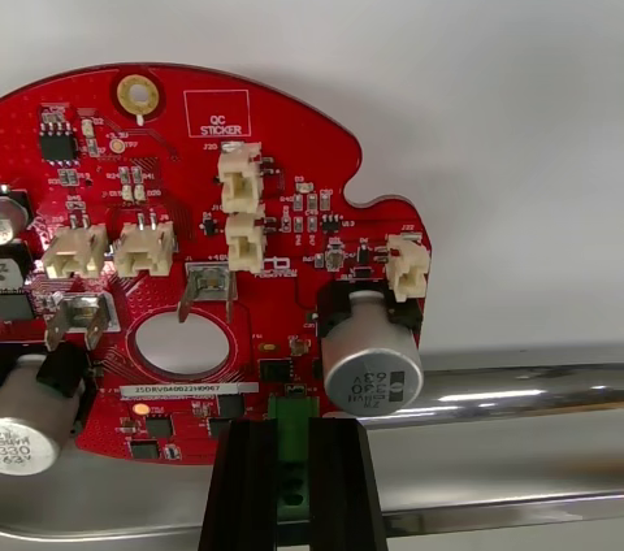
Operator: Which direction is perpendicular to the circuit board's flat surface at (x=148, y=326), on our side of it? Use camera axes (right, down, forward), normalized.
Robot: [0.09, 0.56, -0.83]
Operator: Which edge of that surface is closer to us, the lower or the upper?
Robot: upper
